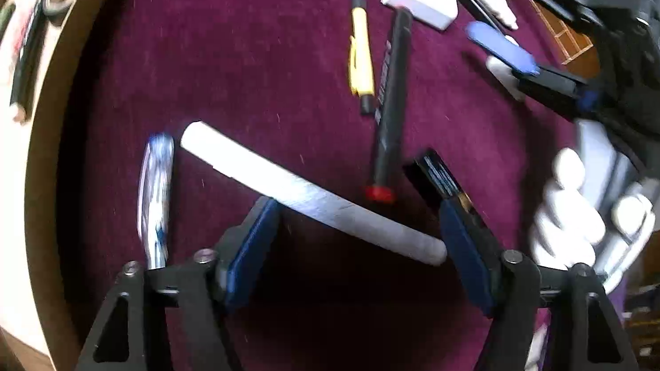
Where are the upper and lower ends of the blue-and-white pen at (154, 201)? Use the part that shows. (160, 132) and (155, 270)
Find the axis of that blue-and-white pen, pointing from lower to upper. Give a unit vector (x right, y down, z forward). [-0.04, -0.99, 0.14]
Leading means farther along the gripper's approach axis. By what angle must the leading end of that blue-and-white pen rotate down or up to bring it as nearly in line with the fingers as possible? turn it 55° down
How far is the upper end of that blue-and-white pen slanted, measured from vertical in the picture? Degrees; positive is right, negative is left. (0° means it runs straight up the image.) 2
